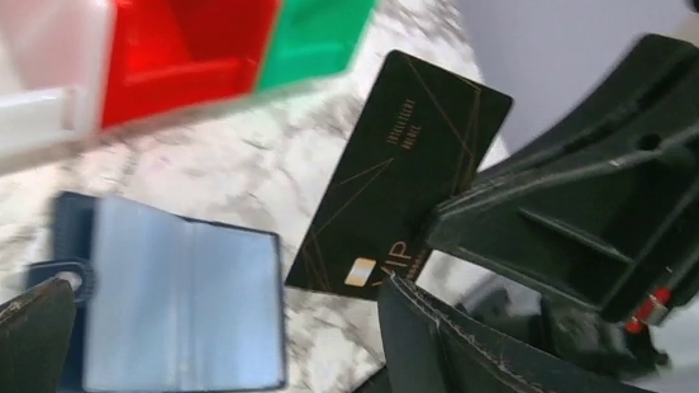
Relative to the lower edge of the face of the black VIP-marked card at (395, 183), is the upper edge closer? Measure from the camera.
yes
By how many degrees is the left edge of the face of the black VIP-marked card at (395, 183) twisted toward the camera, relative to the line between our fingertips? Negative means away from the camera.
14
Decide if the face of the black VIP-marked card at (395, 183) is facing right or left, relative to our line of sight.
right
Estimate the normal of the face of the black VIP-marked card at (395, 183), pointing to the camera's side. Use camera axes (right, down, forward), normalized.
[0.39, 0.45, -0.81]
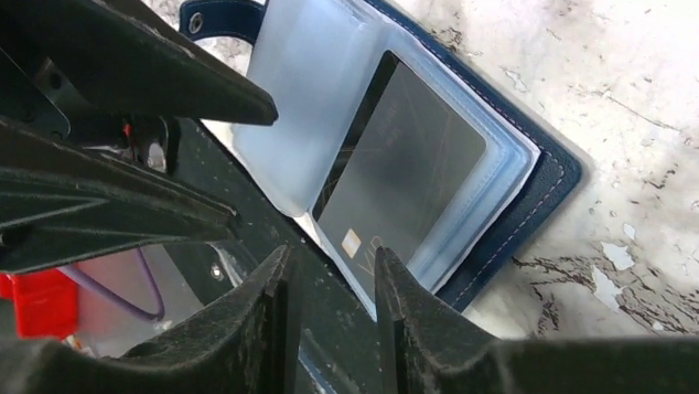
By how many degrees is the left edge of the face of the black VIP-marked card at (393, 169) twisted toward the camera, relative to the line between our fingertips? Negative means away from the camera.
-46
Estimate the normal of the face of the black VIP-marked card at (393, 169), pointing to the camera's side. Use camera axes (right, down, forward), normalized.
[-0.74, 0.15, -0.66]
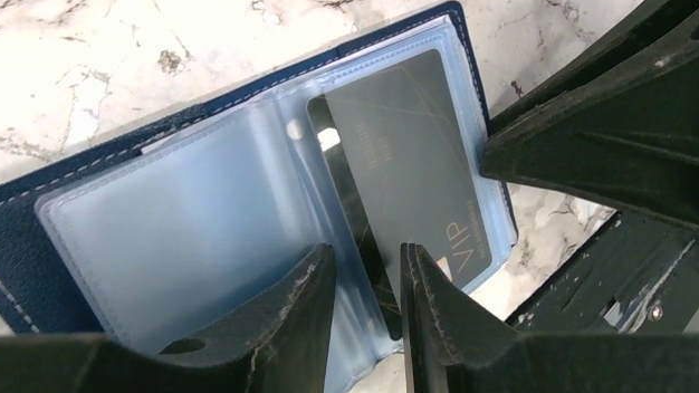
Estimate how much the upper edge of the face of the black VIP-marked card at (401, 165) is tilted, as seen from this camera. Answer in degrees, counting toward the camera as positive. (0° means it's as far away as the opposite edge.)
3
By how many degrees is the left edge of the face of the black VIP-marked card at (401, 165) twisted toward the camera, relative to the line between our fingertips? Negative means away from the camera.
36
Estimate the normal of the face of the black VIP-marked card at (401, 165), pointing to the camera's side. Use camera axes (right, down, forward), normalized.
[0.52, 0.09, -0.85]
